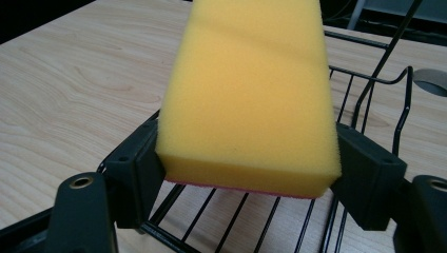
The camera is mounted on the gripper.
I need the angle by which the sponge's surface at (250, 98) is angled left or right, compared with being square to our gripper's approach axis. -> right by 3 degrees
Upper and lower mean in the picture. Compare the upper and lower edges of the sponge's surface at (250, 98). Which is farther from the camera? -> upper
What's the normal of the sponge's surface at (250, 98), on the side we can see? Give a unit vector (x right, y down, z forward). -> [0.05, -0.42, -0.90]
